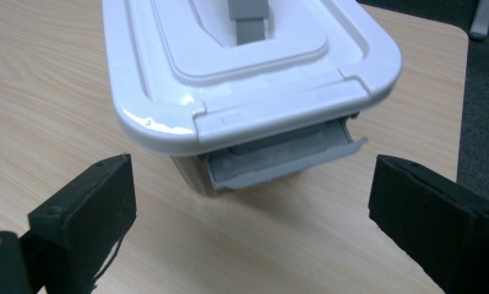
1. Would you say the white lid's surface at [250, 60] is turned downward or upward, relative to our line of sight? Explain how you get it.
Normal (right, down, forward): x=0.02, y=-0.54, z=-0.84
Result: Up
